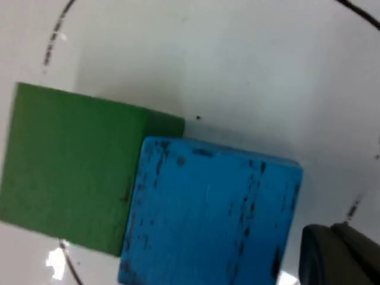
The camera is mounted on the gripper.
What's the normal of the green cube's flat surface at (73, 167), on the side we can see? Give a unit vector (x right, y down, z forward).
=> (-0.23, -0.02, -0.97)
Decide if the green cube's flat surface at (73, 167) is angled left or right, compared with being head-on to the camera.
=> left
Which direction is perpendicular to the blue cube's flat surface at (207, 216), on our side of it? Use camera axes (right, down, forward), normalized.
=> (-0.22, -0.04, -0.98)
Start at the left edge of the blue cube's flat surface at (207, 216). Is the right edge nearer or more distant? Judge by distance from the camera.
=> nearer
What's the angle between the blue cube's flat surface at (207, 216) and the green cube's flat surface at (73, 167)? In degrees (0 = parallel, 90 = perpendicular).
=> 2°
